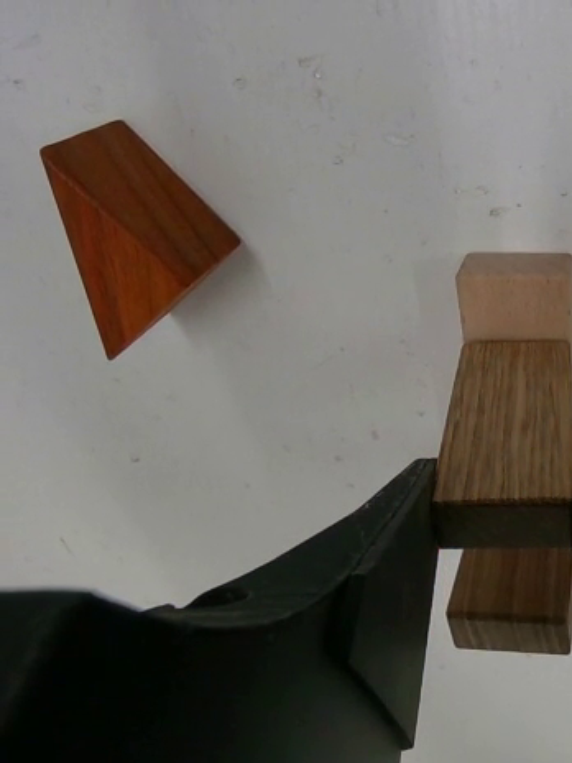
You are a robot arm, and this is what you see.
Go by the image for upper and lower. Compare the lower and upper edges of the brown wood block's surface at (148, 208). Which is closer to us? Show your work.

Normal (right, down, forward): x=0.58, y=-0.43, z=-0.69
Result: lower

